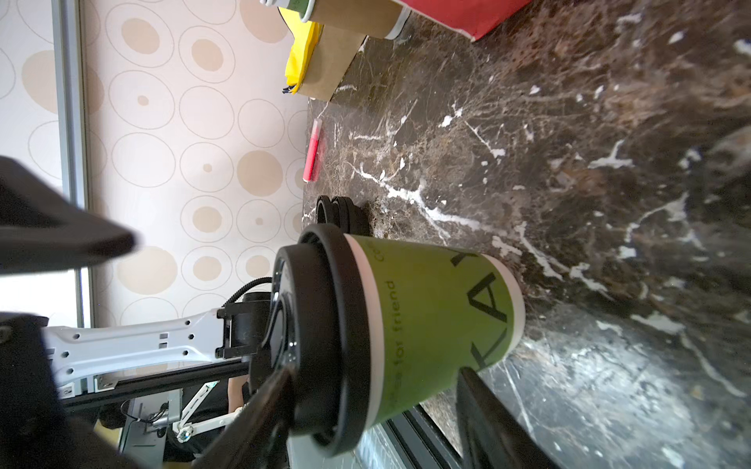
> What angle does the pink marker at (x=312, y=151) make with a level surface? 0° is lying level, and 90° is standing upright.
0°
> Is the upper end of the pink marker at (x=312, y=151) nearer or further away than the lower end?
nearer
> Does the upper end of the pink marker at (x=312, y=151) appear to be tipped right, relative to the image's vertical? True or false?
true
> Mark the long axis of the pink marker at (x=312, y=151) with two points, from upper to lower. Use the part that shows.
(x=318, y=118) and (x=305, y=182)
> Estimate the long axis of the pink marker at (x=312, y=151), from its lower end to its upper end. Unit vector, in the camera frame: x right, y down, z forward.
x=0.33, y=-0.74, z=-0.59
